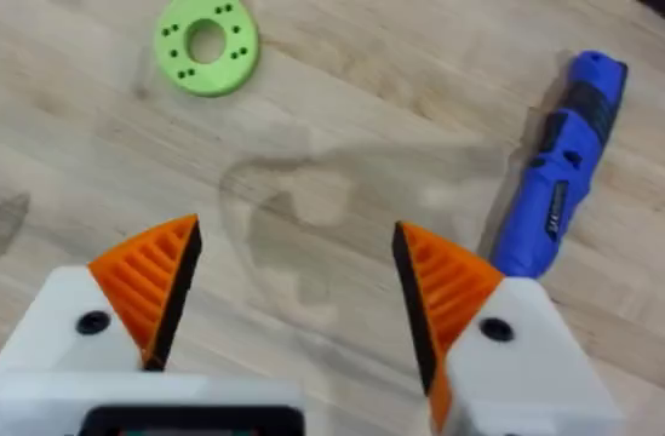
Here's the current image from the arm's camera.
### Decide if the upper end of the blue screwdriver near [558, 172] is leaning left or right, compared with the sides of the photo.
right

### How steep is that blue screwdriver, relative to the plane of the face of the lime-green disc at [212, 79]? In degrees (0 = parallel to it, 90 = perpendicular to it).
4°

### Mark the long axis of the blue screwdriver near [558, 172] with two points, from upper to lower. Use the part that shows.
[613, 54] and [509, 276]

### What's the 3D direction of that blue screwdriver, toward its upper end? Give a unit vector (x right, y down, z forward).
x=0.40, y=-0.92, z=-0.02

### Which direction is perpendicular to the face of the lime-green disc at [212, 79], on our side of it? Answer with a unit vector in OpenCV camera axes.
x=0.07, y=0.13, z=-0.99

